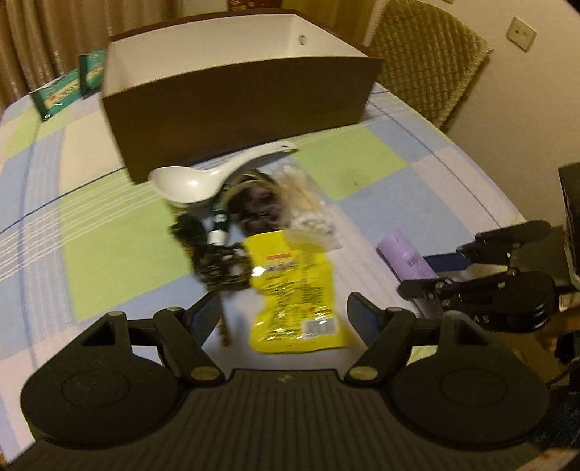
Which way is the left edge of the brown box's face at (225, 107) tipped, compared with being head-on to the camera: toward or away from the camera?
toward
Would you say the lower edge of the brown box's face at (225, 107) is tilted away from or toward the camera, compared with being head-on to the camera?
away
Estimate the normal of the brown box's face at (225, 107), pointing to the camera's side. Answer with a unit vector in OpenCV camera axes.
x=0.47, y=0.80, z=-0.37
